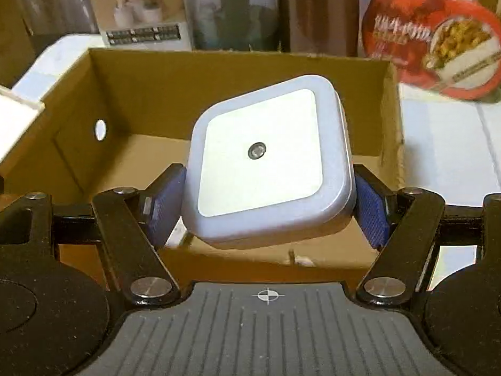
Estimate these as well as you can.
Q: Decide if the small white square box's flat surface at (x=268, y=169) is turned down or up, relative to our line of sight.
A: up
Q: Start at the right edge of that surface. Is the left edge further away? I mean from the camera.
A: yes
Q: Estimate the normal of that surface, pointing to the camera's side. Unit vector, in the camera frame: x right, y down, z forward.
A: [-0.40, -0.46, -0.79]
